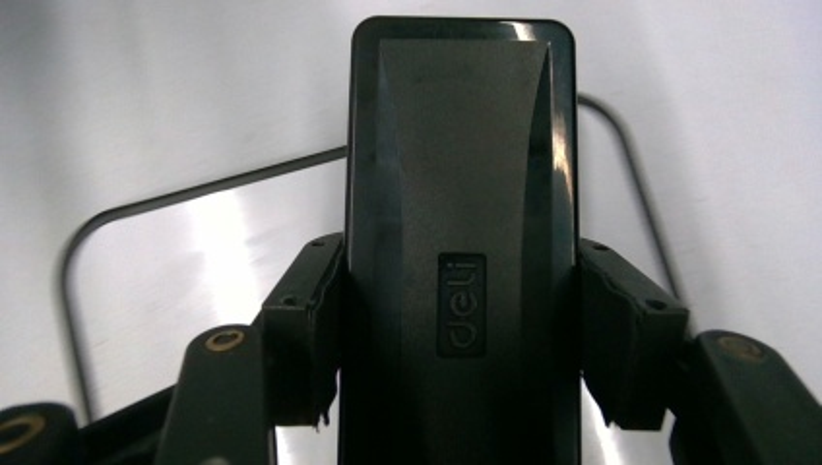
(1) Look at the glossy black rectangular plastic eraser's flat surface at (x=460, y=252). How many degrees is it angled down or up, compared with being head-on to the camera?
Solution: up by 2 degrees
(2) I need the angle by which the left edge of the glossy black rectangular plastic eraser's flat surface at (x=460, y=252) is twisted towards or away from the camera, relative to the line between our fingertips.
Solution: away from the camera by 2 degrees
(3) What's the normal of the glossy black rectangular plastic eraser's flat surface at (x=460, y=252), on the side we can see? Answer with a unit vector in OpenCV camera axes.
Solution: [-0.03, -0.09, -1.00]
